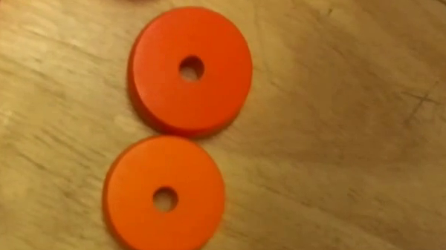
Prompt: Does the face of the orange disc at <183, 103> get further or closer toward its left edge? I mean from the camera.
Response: Closer

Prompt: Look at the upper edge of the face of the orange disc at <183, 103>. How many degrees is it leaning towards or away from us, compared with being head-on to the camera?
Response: Away by 13°

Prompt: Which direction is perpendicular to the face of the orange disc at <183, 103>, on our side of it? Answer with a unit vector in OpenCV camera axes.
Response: x=0.26, y=-0.19, z=-0.95

